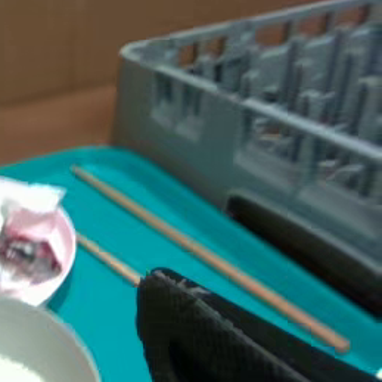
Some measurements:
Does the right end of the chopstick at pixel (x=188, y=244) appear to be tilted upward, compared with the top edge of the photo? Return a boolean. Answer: false
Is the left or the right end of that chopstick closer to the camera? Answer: the right end
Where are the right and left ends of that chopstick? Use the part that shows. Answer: (x=348, y=348) and (x=72, y=167)
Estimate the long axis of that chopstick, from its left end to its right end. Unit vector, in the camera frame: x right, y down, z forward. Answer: (0.73, 0.43, -0.53)
